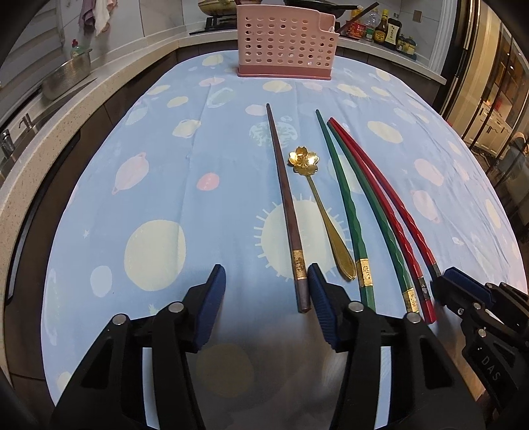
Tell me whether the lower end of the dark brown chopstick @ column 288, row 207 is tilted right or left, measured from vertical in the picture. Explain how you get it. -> Ends: lower column 305, row 312; upper column 267, row 103
Result: Right.
